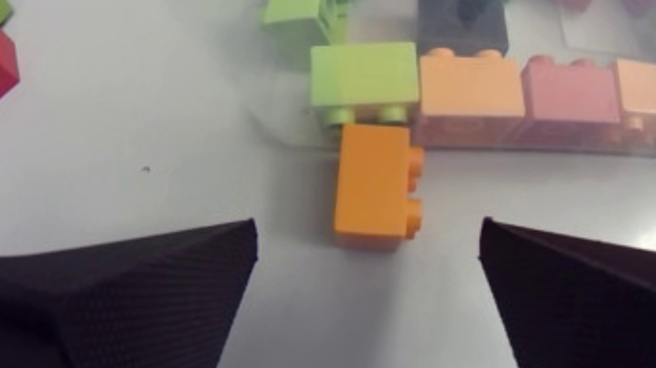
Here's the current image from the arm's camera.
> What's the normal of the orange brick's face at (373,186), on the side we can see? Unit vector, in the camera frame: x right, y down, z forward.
(-0.09, -0.22, -0.97)
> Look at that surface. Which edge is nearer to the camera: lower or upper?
The lower edge.
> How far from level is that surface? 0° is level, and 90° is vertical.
4 degrees.
